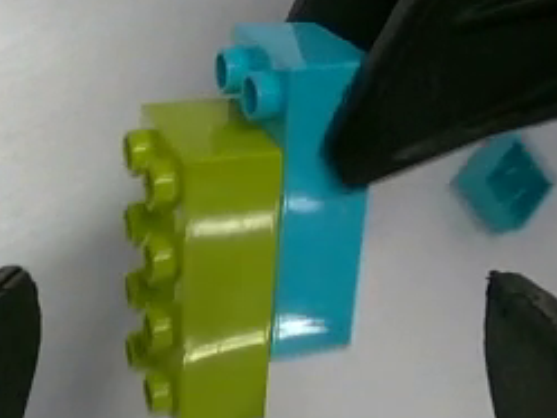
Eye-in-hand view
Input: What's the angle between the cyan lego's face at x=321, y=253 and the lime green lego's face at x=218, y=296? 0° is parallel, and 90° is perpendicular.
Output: 1 degree
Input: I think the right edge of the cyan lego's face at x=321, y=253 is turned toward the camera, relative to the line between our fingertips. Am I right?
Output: no
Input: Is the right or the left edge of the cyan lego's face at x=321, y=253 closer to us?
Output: the left edge
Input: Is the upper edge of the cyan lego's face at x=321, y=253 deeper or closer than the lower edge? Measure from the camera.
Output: closer
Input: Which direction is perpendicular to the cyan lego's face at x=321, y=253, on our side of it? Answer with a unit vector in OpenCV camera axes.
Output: (0.34, 0.38, -0.86)
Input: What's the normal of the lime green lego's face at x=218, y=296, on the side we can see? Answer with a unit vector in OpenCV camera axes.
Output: (0.33, 0.38, -0.86)
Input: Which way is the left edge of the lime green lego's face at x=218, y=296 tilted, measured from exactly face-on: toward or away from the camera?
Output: toward the camera
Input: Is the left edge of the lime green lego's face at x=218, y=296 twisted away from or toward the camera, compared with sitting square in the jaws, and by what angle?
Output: toward the camera by 21 degrees
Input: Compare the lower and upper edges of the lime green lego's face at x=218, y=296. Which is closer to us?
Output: the upper edge
